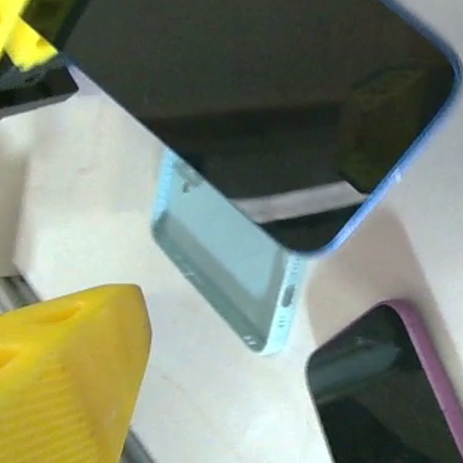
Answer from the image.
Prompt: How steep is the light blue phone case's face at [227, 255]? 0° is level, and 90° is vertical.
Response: 1°

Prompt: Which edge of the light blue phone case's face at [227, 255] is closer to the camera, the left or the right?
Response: right

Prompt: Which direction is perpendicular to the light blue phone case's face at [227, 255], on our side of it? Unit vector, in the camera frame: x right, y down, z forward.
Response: (-0.86, 0.04, -0.51)

